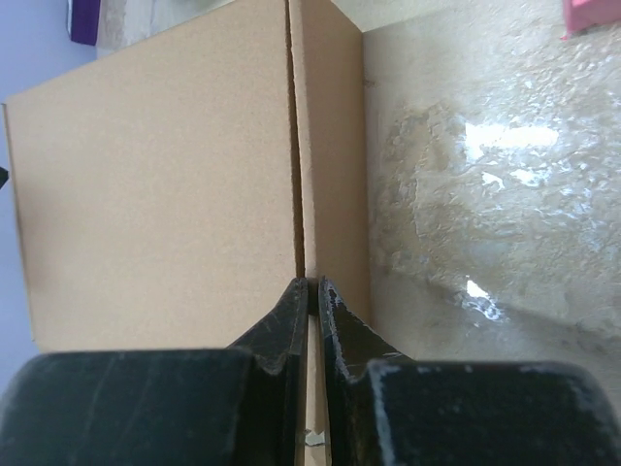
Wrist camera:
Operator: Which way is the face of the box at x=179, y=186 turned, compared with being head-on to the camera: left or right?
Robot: Left.
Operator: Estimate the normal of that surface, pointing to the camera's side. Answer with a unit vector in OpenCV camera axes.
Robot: x=-0.54, y=0.09, z=-0.83
